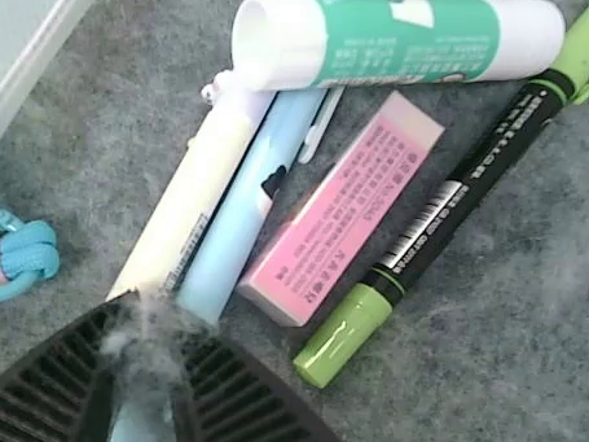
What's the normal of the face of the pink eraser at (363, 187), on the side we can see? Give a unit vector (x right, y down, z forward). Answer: [0.26, -0.08, -0.96]
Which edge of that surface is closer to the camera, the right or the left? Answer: Left.
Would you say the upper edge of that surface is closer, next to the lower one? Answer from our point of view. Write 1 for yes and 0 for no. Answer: 0
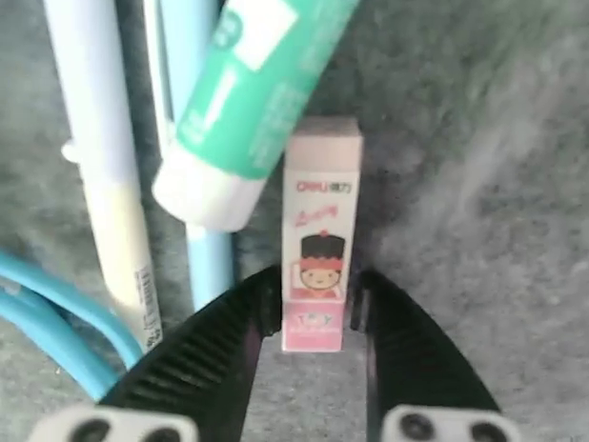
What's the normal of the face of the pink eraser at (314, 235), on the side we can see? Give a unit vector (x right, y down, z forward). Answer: [-0.08, 0.54, -0.84]
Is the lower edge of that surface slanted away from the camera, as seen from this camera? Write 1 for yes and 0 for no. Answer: 1
